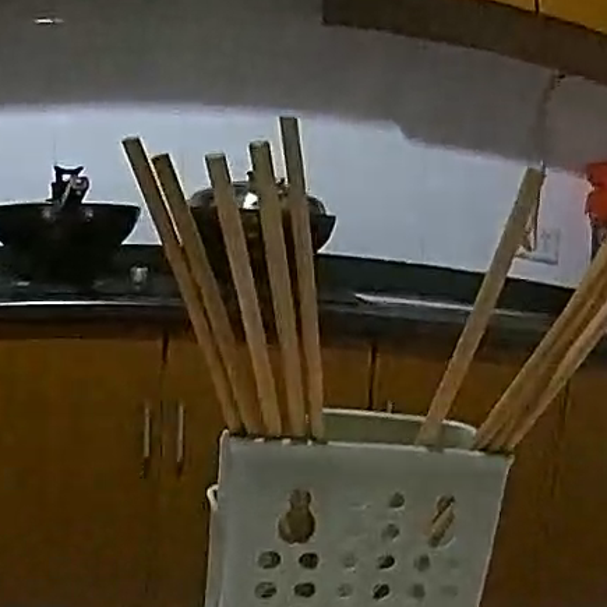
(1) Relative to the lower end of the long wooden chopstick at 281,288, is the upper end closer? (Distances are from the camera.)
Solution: Yes
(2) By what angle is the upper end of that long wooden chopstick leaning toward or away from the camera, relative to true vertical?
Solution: Toward by 19°
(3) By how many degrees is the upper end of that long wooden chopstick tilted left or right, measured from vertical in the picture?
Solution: Left by 8°
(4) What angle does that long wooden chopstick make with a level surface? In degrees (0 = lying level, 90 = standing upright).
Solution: 69°
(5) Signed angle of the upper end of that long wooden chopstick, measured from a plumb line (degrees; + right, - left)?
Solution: -10
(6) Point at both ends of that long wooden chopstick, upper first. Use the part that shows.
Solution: 258,141 and 299,437
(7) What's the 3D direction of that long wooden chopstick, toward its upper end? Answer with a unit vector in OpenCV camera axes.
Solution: x=-0.09, y=-0.93, z=-0.37
